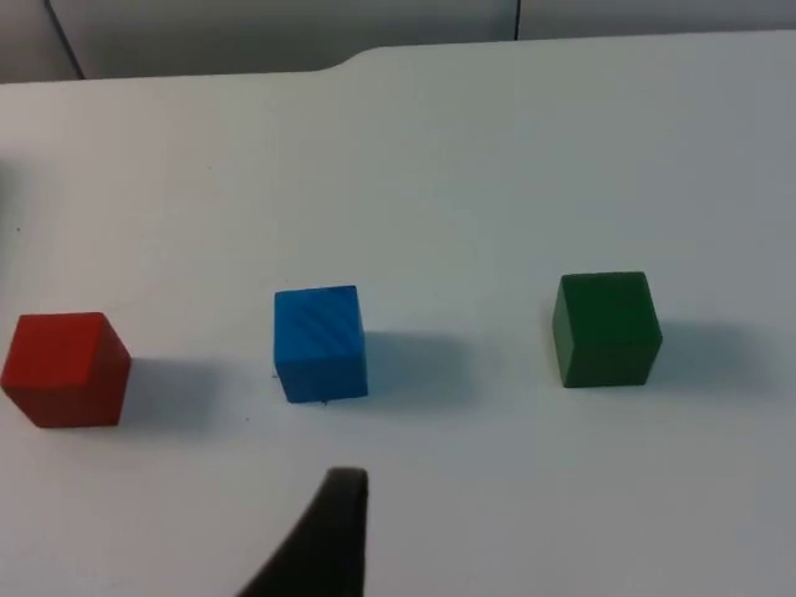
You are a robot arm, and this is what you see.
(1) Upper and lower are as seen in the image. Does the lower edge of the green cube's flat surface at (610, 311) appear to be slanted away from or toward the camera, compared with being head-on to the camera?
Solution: Toward the camera.
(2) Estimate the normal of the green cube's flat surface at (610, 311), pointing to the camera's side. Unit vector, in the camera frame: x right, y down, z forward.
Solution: x=-0.06, y=-0.58, z=-0.81
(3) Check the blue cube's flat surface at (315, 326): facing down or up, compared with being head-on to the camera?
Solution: Up.
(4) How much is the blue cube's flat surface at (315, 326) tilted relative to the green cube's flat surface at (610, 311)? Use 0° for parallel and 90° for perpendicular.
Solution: 1°.
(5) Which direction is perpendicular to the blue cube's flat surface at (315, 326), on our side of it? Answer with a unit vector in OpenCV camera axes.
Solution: x=-0.04, y=-0.60, z=-0.80
